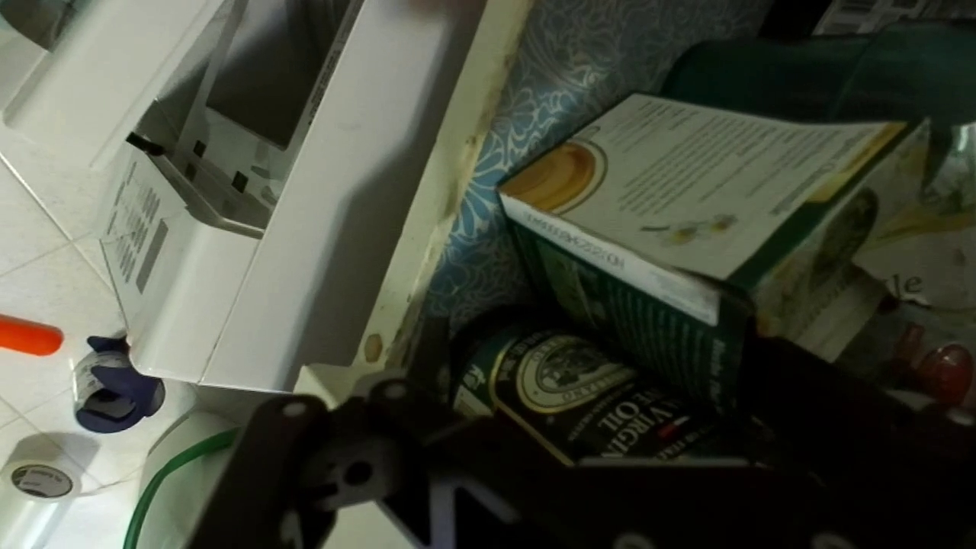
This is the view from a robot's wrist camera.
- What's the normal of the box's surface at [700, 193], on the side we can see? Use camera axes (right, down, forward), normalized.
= [-0.33, -0.72, -0.62]
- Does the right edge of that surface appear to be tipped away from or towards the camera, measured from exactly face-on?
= Towards.
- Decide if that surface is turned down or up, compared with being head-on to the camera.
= Up.
